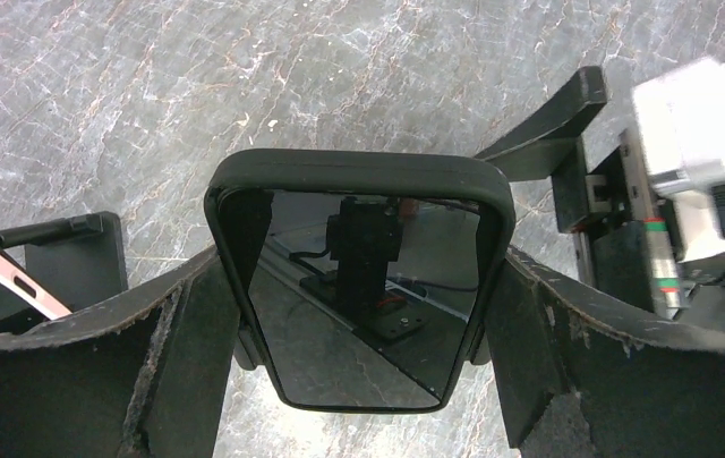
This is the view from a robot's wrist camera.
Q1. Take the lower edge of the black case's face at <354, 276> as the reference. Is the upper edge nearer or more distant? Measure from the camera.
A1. Nearer

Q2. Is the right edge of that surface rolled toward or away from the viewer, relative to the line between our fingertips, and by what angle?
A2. 2 deg toward

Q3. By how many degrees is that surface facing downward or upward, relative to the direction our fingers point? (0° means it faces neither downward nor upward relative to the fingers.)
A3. 11 deg up

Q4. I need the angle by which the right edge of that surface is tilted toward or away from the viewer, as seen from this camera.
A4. 5 deg toward

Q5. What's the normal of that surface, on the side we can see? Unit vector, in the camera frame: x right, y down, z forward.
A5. (-0.04, 0.70, -0.71)

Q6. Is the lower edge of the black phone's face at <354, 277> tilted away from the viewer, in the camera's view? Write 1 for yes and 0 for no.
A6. 1

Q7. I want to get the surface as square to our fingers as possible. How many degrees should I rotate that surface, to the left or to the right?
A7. Turn it 2 deg right

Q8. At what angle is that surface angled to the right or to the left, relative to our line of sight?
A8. 5 deg left

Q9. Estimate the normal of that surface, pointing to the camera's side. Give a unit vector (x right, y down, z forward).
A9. (-0.04, 0.70, -0.71)

